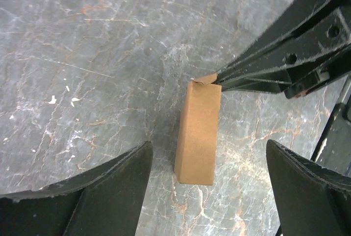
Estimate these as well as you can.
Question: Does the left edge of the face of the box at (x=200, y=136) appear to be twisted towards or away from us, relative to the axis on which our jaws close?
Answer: Towards.

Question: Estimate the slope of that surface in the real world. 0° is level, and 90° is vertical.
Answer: 2°.

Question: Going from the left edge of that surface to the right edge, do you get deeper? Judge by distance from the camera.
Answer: Yes.

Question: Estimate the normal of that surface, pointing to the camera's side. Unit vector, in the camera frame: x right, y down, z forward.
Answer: [0.11, -0.20, -0.97]

